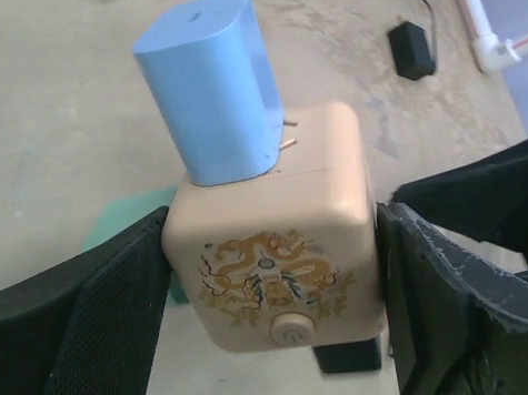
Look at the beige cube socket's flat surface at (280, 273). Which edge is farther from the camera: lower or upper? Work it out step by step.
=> Normal (right, down, forward): x=-0.09, y=0.56, z=-0.82
Result: The lower edge.
